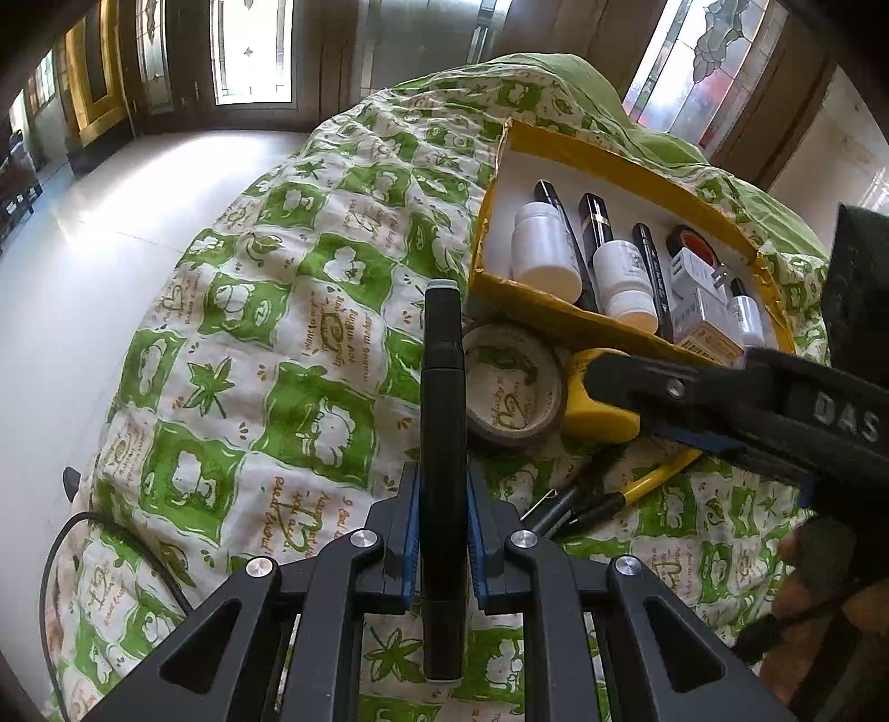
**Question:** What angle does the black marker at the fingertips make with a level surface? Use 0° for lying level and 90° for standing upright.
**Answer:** 8°.

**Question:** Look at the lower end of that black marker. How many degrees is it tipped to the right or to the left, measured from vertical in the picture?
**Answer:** 0°.

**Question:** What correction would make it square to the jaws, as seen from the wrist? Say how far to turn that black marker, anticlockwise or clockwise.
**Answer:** 0°.

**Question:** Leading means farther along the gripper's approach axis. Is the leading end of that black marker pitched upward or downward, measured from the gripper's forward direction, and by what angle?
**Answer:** Up by 59°.

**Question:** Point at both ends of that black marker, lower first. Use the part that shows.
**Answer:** (442, 681) and (445, 279)

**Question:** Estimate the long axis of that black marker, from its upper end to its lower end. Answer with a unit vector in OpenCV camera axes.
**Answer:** x=-0.01, y=0.94, z=-0.34

